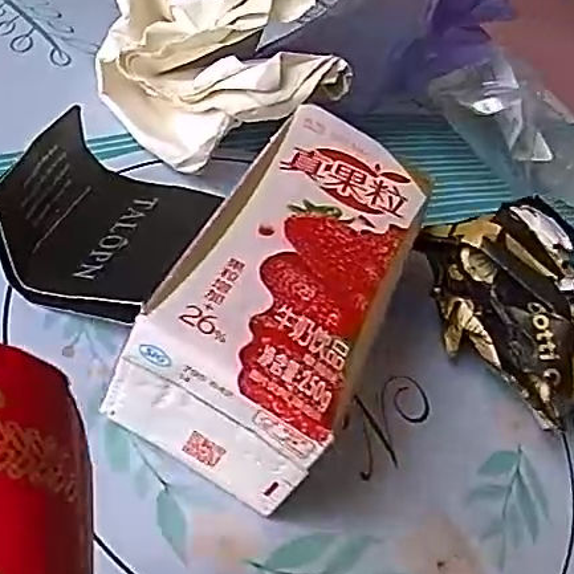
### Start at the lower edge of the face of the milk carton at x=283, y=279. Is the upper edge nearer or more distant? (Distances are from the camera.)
more distant

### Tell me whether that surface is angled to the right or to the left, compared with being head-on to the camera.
right

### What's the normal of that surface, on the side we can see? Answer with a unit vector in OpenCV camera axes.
(0.41, -0.66, -0.63)

